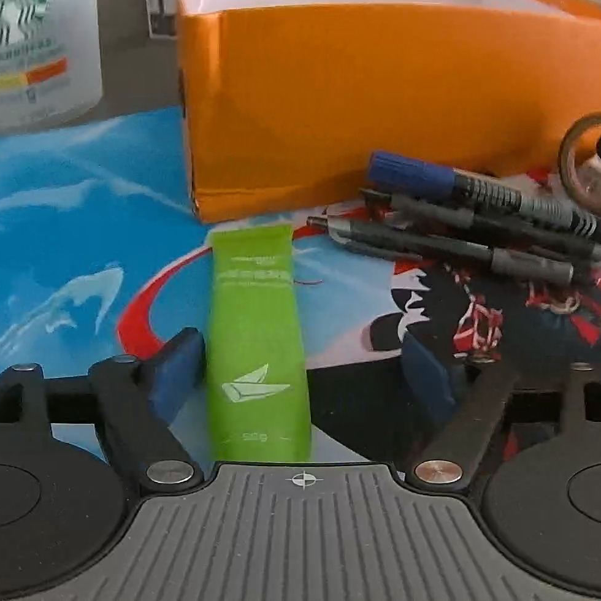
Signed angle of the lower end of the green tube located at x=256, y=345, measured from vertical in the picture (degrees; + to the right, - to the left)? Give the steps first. Ends: lower x=261, y=464; upper x=254, y=226
Result: 2
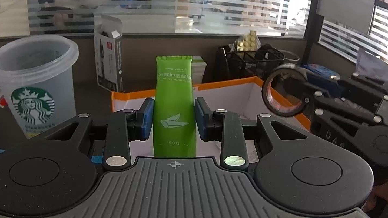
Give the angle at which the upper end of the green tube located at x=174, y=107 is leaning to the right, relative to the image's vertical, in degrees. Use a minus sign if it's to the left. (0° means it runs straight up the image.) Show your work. Ends: upper x=173, y=56; lower x=175, y=157
Result: -1
